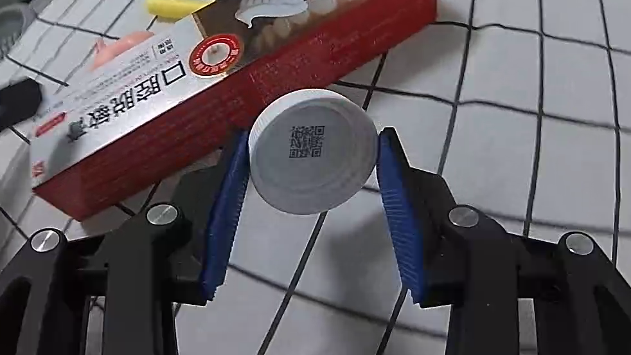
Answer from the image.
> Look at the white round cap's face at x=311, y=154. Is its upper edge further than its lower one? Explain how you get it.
Normal (right, down, forward): (0.20, 0.63, -0.75)
Result: No
